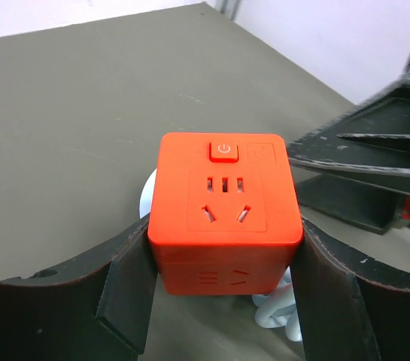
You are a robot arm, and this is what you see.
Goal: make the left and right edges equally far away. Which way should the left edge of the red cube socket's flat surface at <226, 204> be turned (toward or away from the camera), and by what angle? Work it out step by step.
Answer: Normal (right, down, forward): [0.00, -0.56, -0.83]
Result: turn it away from the camera by 4 degrees
